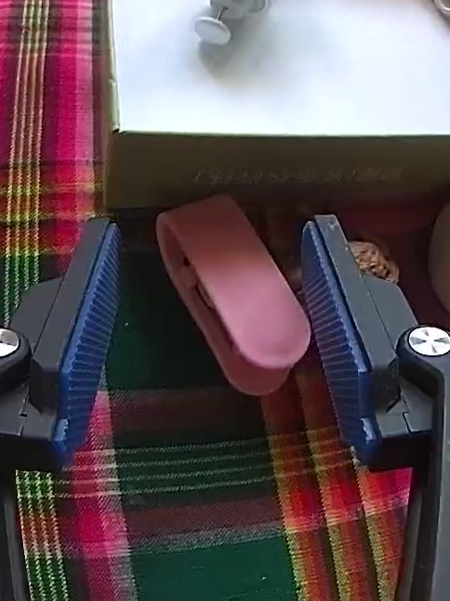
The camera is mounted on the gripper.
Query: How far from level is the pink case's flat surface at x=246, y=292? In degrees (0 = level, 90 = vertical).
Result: 3 deg
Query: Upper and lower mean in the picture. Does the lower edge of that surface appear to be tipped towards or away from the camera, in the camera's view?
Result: Towards
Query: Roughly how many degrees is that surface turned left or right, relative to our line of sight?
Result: Right by 13 deg
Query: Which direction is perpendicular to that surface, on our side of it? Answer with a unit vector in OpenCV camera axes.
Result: [0.18, -0.34, -0.92]
